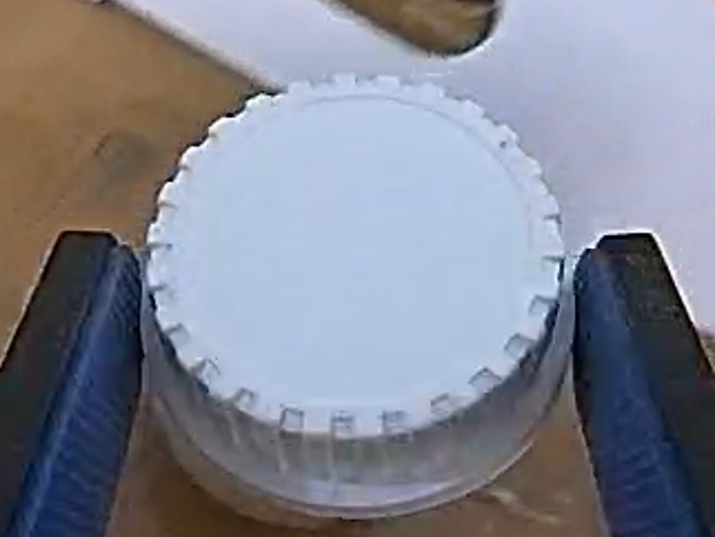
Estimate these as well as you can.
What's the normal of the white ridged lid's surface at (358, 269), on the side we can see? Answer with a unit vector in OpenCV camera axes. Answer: [0.03, -0.46, -0.89]
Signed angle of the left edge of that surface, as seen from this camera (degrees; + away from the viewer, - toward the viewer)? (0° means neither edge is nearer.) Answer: -2
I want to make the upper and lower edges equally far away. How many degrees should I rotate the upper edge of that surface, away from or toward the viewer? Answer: turn it toward the viewer by 27°
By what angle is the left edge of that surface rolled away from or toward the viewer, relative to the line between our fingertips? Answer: toward by 1°
